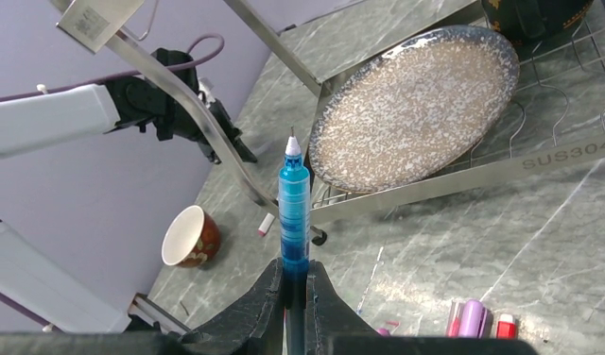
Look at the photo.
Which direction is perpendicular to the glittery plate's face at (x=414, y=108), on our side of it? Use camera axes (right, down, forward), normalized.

x=-0.60, y=-0.57, z=-0.56

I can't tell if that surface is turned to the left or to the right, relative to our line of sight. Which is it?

left

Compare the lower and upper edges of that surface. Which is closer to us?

lower

